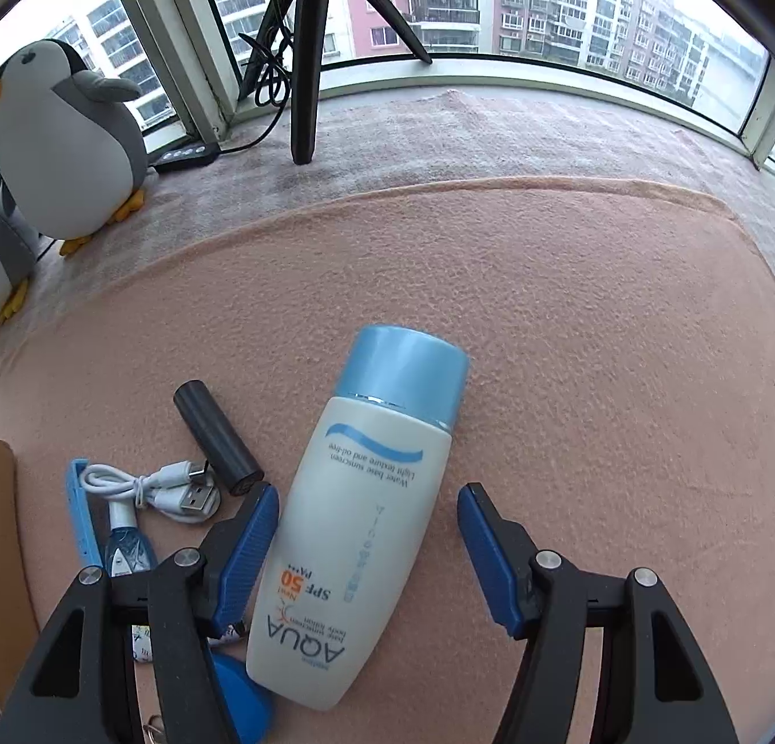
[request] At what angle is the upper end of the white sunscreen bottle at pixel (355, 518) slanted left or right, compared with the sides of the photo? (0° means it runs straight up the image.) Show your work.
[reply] Ends: upper (418, 331); lower (287, 699)
Result: 20° right
